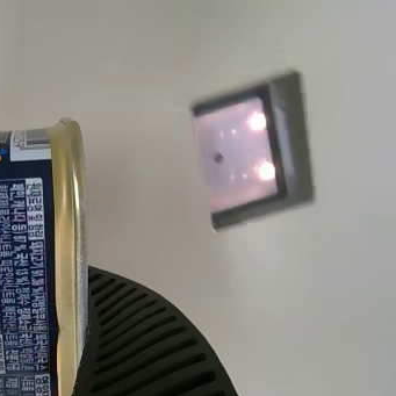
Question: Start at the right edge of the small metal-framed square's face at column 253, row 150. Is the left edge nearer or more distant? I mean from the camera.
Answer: nearer

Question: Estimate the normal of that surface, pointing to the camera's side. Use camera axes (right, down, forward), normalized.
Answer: [0.41, 0.13, -0.90]

